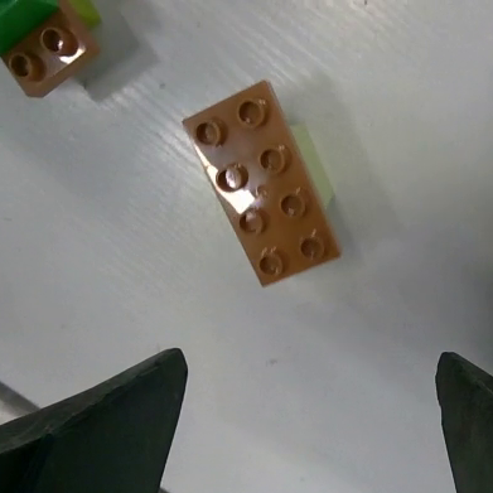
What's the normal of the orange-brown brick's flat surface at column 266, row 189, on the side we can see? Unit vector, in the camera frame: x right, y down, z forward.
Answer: (-0.19, 0.21, -0.96)
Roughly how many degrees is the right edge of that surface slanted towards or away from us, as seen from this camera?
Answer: towards us by 9°
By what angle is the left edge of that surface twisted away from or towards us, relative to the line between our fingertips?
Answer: away from us by 2°
